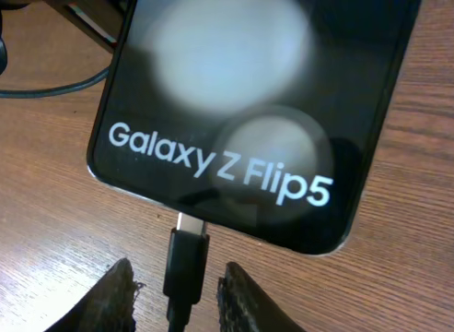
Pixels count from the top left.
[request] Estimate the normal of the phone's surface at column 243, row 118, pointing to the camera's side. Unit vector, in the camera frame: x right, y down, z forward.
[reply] (-0.16, -0.05, -0.99)
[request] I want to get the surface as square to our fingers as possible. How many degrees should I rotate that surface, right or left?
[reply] Turn it right by 20°
